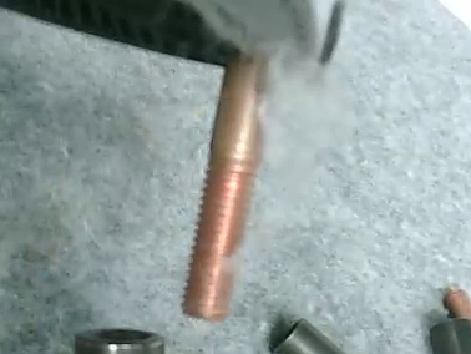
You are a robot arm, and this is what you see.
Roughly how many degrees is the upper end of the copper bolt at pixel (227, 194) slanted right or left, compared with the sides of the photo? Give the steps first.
Ends: upper (251, 55); lower (205, 319)
Result: Right by 10 degrees.

